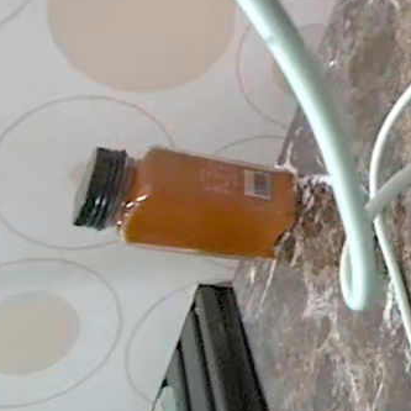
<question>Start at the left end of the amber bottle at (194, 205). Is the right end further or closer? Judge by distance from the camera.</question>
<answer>Further</answer>
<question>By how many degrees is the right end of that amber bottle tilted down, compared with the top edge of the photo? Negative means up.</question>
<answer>10</answer>
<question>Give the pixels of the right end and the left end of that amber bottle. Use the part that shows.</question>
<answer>(293, 222) and (84, 185)</answer>
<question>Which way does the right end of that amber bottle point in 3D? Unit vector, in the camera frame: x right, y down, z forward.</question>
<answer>(0.95, 0.23, 0.19)</answer>
